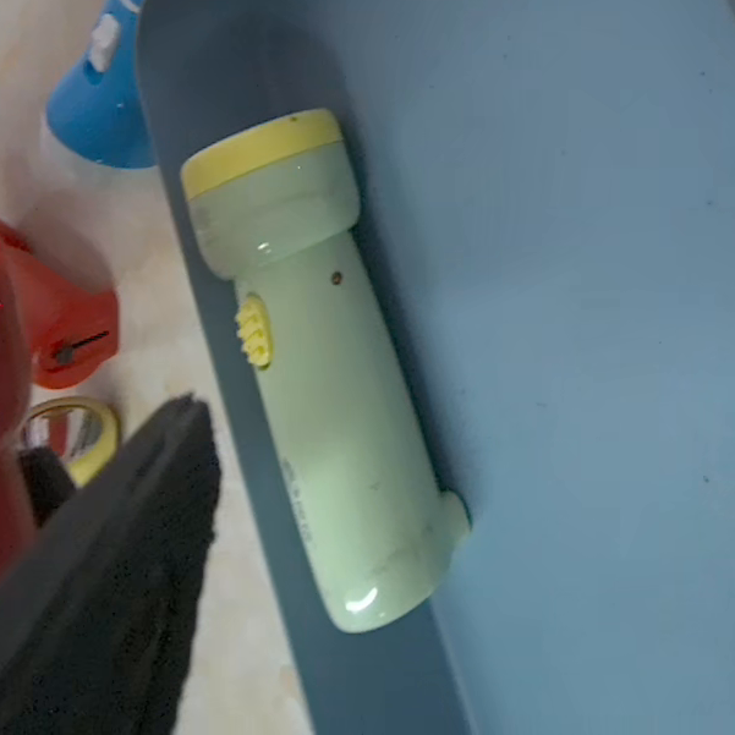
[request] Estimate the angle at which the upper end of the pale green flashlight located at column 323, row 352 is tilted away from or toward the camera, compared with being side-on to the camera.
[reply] 7° toward the camera
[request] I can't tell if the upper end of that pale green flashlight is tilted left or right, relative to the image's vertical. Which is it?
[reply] left
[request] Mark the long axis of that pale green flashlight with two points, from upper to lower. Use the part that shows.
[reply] column 250, row 128 and column 408, row 614
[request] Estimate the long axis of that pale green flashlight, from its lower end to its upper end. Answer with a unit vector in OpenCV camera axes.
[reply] (-0.38, -0.91, -0.14)
